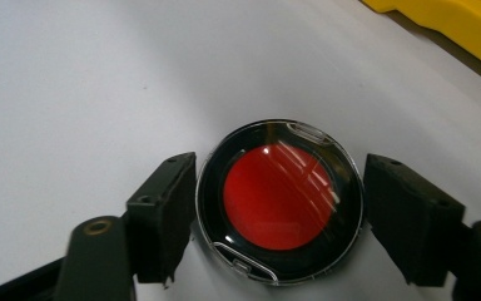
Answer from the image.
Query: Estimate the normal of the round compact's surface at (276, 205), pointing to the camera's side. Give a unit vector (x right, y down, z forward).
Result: [-0.07, -0.39, -0.92]
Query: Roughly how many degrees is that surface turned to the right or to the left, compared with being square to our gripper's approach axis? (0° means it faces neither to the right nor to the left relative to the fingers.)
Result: 3 degrees to the left
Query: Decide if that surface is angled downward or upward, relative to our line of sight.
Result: upward
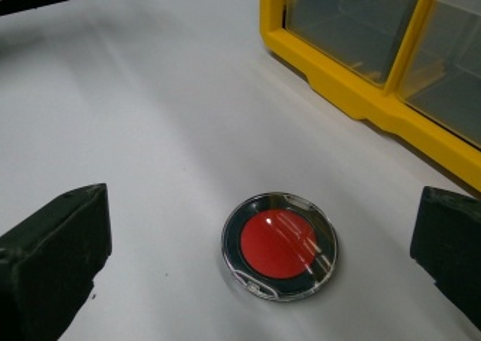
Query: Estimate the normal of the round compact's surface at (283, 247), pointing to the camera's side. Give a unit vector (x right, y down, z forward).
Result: [-0.03, -0.61, -0.79]
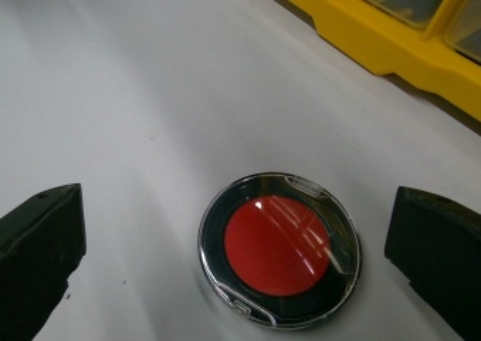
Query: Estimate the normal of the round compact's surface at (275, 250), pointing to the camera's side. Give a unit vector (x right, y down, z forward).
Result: [0.02, -0.51, -0.86]
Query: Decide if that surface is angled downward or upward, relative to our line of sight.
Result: upward
